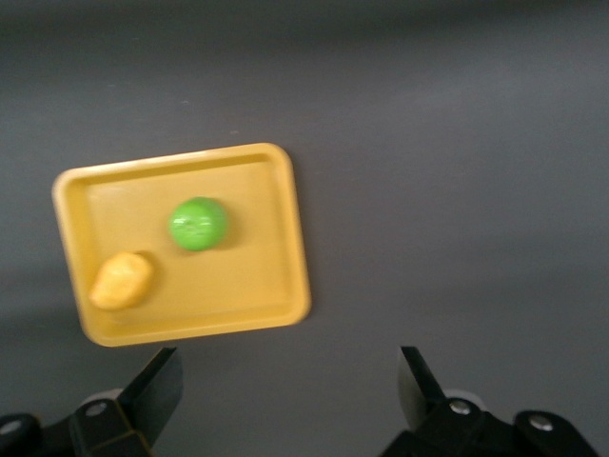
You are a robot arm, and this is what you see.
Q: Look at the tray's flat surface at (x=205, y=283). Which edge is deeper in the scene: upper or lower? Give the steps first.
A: Normal (right, down, forward): [0.01, 0.13, -0.99]
Result: Lower
